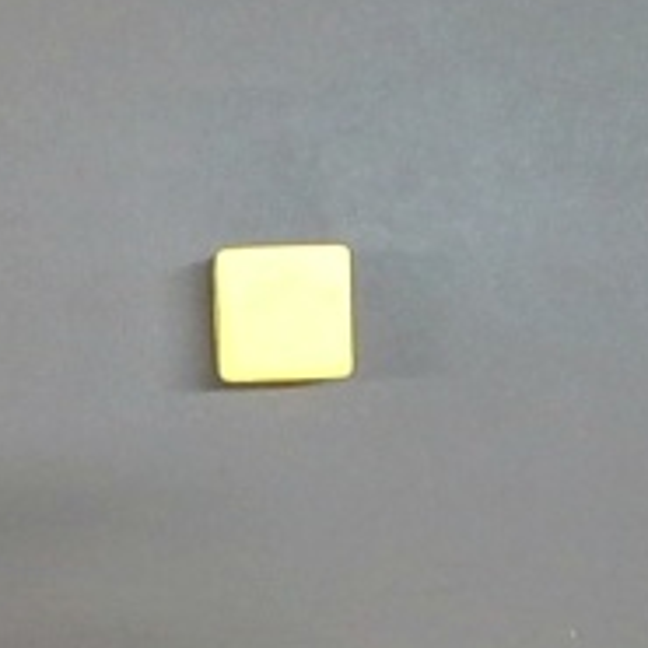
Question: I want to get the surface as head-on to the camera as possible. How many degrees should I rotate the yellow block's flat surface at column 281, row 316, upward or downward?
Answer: turn it downward by 2°

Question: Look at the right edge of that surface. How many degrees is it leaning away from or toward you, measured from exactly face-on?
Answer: 0°

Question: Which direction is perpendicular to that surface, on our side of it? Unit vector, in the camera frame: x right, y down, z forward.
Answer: x=0.03, y=-0.03, z=-1.00

